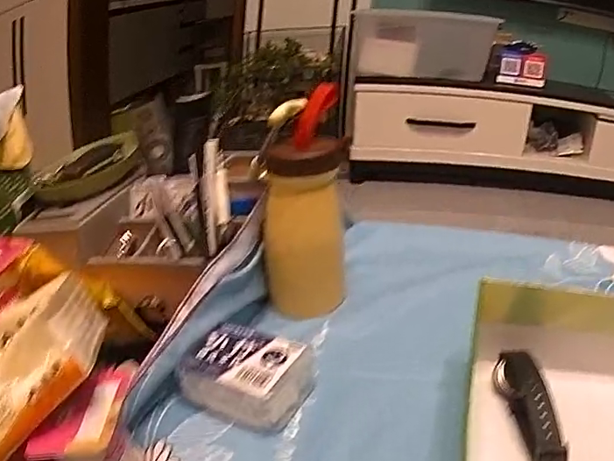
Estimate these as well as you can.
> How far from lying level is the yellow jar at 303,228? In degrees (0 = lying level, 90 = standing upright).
86°
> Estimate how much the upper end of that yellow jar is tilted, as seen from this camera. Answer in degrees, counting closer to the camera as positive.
21
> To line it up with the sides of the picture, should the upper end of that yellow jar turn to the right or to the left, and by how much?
turn it 2° right
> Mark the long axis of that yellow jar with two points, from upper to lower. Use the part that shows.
303,138 and 309,318
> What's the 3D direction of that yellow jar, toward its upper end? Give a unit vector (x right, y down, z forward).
(-0.06, -0.93, -0.36)
